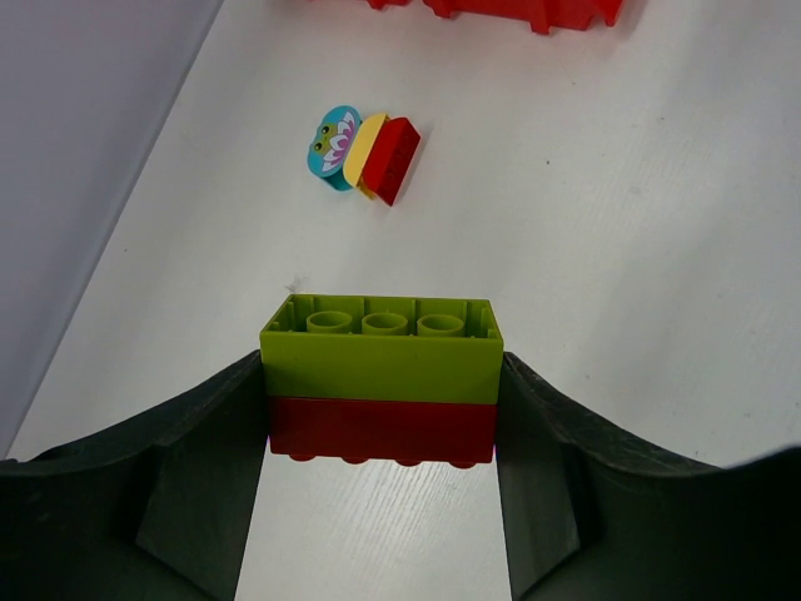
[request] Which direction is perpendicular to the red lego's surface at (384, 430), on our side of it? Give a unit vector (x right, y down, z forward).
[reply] x=-0.07, y=0.34, z=-0.94
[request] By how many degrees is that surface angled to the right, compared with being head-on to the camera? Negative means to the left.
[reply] -7
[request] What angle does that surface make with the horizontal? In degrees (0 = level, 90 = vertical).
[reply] 37°
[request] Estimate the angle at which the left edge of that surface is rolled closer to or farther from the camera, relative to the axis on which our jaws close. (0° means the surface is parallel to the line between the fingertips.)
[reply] farther from the camera by 4°
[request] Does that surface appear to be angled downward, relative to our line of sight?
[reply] yes
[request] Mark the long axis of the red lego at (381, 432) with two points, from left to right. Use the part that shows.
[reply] (265, 428) and (496, 436)
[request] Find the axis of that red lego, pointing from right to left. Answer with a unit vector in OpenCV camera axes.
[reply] x=-1.00, y=-0.01, z=0.07
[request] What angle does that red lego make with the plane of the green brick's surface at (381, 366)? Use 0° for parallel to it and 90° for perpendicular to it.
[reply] 1°
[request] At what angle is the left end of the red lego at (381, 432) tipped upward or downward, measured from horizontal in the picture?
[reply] upward by 2°
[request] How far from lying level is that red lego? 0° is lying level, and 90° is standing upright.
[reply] 19°
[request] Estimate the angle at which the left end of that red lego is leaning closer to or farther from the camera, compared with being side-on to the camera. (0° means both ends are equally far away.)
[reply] farther from the camera by 6°
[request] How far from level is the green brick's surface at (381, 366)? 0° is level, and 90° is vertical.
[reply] 35°
